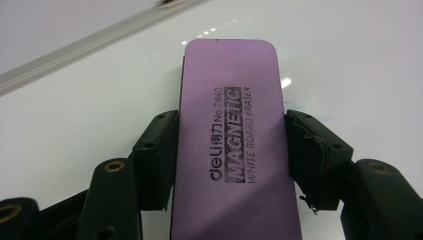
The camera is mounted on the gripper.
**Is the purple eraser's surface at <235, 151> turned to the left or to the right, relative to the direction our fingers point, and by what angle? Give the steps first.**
Normal (right, down, forward): (0.01, -0.41, -0.91)
Fingers: (0.00, -0.30, 0.95)
Result: 1 deg right

